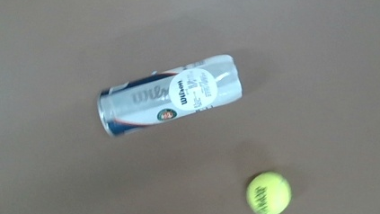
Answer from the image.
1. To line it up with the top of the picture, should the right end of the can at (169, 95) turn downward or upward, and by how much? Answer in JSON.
{"turn": "down", "degrees": 18}
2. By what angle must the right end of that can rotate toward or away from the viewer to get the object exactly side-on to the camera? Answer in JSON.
{"turn": "away", "degrees": 6}
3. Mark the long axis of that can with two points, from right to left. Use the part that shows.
(238, 73) and (99, 117)
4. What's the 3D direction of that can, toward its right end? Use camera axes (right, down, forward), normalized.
x=0.95, y=-0.30, z=-0.06
